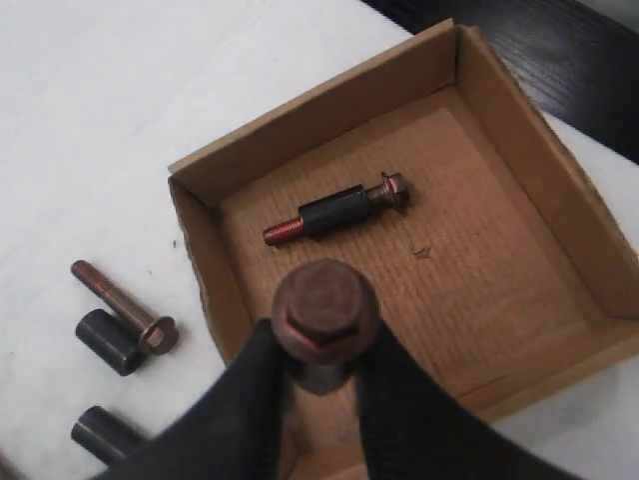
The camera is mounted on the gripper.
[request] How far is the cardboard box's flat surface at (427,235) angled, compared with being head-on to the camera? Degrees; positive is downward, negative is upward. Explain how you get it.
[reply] Normal (right, down, forward): [-0.18, -0.24, -0.95]
Result: -15
